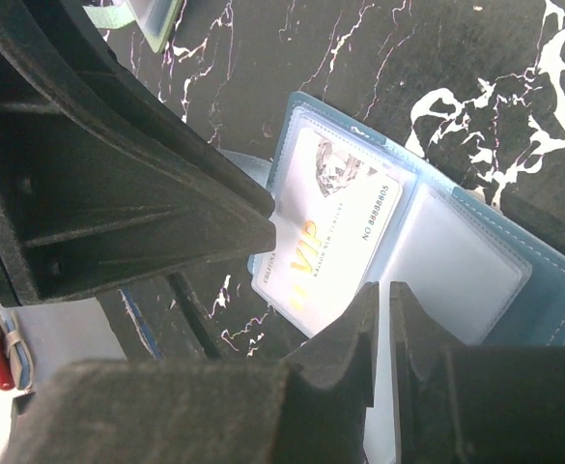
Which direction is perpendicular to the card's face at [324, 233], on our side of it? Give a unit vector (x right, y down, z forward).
[-0.73, 0.16, -0.67]
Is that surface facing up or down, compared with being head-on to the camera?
Down.
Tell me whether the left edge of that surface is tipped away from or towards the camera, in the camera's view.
Away.
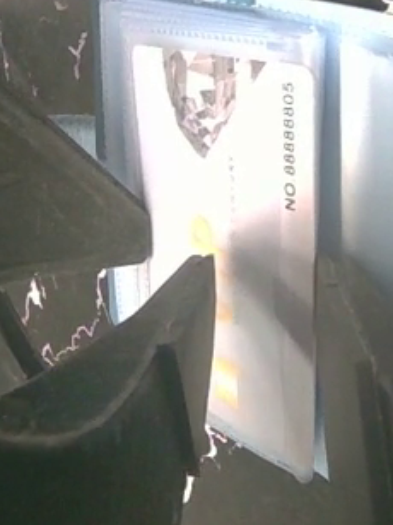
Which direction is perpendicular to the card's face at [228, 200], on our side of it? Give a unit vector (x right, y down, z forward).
[-0.73, 0.28, -0.62]
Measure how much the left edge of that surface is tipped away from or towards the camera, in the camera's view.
Away by 47 degrees.
